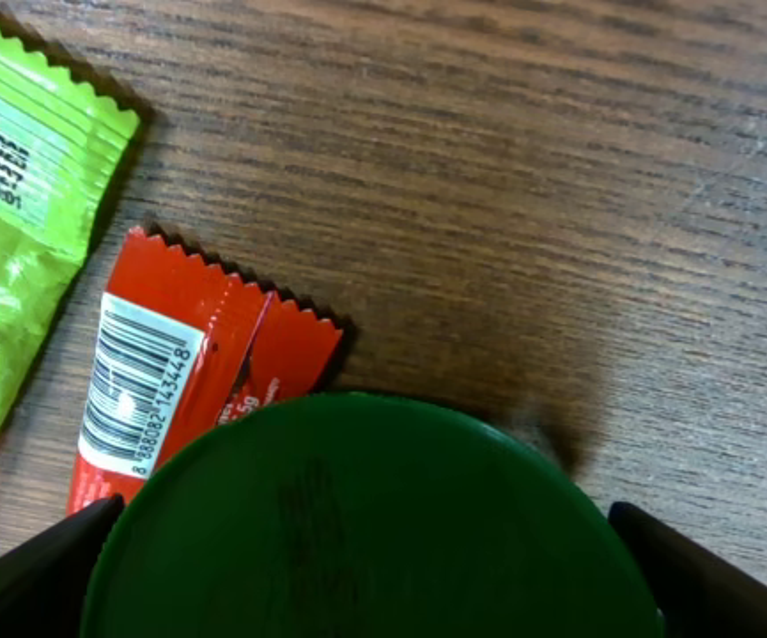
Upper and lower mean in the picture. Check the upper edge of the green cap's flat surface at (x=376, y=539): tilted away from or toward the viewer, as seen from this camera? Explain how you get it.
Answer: Normal (right, down, forward): x=0.12, y=-0.74, z=-0.66
Result: Away.
